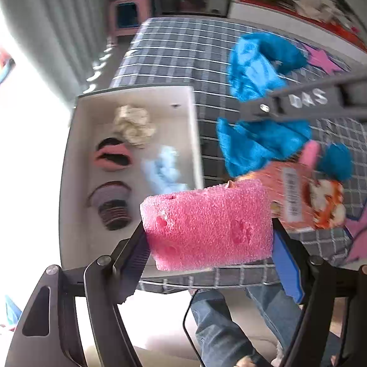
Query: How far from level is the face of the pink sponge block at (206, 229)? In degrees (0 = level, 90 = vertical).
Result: 21 degrees.
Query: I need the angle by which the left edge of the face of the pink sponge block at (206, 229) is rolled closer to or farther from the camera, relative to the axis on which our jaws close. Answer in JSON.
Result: {"direction": "farther", "degrees": 1}
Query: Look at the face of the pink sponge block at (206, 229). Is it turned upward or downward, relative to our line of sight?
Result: Down.
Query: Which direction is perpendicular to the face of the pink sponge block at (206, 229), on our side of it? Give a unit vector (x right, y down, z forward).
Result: (-0.13, 0.08, -0.99)
